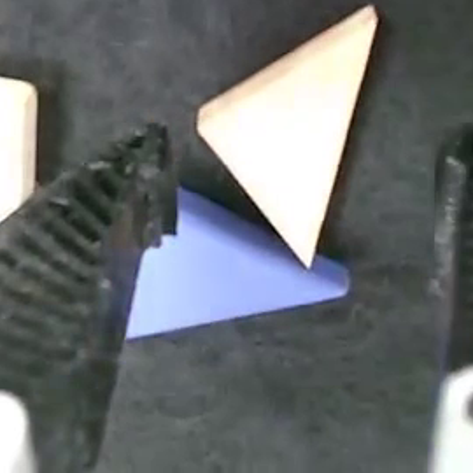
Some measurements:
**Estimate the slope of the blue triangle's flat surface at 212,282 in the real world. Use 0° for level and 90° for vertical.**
2 deg

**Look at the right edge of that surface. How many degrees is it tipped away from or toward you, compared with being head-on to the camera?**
6 deg toward

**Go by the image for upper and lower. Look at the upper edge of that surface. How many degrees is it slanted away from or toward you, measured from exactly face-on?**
44 deg toward

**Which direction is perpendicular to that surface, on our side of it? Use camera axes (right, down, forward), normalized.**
x=-0.05, y=0.65, z=-0.76

